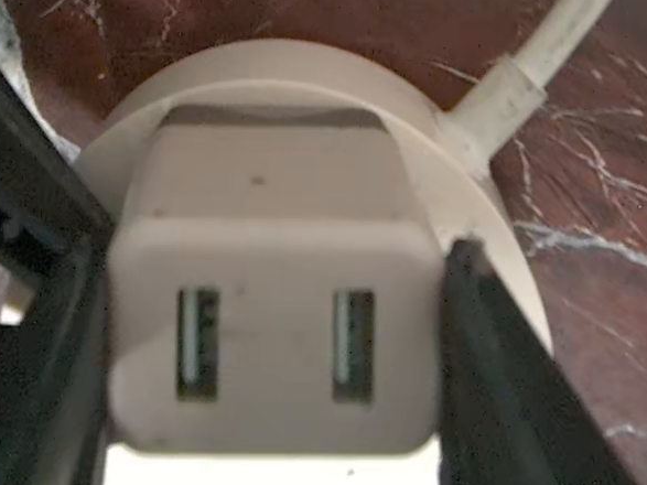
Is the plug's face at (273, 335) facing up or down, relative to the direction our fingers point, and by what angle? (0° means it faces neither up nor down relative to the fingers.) up by 34°
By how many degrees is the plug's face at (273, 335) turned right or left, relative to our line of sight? 0°
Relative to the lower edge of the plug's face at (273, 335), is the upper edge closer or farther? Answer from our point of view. closer
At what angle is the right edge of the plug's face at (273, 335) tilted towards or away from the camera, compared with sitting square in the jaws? 0°
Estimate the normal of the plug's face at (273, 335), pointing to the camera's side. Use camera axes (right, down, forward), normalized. [0.06, 0.32, -0.95]
